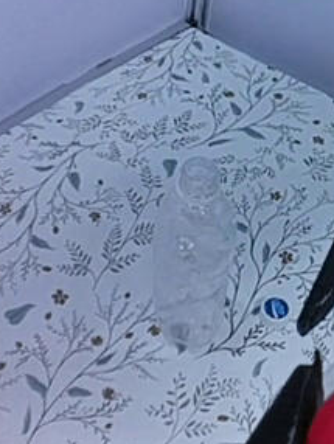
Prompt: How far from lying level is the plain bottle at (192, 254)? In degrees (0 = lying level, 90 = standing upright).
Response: 0 deg.

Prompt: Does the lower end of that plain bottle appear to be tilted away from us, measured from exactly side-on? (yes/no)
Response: No.

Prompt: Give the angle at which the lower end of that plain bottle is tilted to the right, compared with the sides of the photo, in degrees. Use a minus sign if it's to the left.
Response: -1

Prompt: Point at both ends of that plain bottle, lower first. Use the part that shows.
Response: (194, 351) and (196, 157)

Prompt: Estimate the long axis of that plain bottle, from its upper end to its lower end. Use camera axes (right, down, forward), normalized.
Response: [-0.07, 0.76, -0.64]

